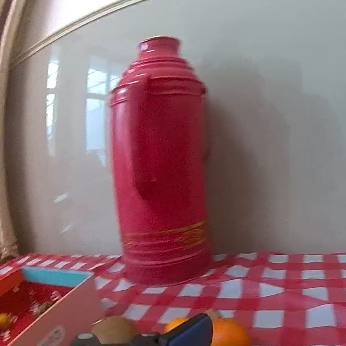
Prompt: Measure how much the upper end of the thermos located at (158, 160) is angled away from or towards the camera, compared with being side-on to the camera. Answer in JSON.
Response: {"direction": "towards", "degrees": 3}

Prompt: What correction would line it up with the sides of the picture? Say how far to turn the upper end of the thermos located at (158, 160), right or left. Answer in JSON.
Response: {"turn": "right", "degrees": 1}

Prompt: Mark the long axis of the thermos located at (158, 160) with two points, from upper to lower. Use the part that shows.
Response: (164, 36) and (170, 285)

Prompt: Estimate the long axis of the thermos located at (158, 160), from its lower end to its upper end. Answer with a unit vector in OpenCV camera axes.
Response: x=-0.06, y=-0.99, z=-0.09

